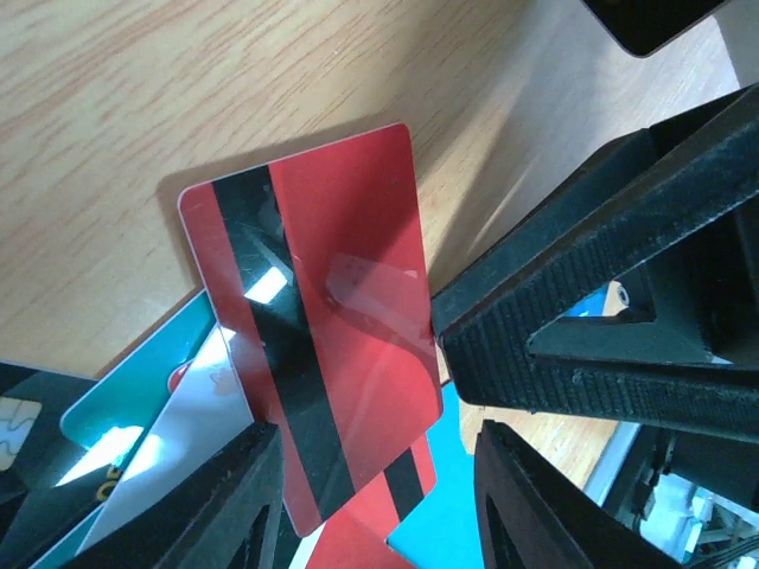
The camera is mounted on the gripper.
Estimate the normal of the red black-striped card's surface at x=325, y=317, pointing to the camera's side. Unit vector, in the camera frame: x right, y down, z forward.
x=0.67, y=0.23, z=-0.70
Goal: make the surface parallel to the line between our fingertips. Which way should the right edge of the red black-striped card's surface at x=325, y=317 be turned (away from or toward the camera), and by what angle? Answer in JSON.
{"turn": "toward", "degrees": 43}
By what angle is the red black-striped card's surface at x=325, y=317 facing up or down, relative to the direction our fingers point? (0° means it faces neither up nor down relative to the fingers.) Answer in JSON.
{"direction": "up", "degrees": 9}
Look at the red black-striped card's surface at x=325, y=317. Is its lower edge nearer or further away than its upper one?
further away
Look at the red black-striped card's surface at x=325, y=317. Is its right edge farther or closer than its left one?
farther
